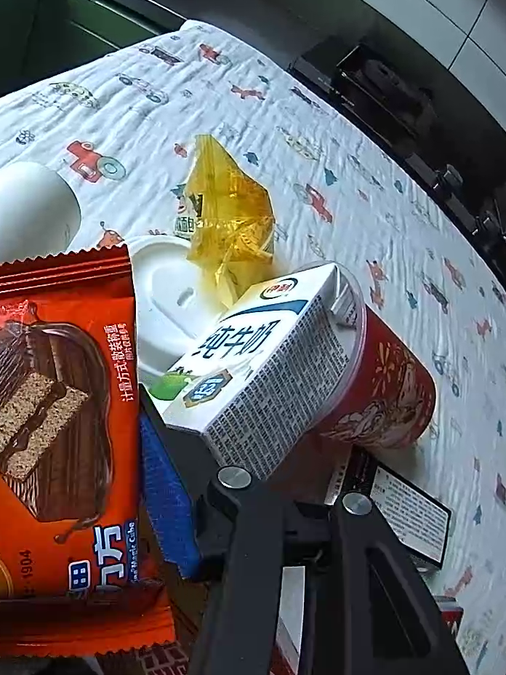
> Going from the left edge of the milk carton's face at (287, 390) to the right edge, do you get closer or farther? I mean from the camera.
Farther.
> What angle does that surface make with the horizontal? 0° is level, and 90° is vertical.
24 deg.
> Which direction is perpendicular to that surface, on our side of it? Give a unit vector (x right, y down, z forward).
(0.68, -0.07, -0.73)
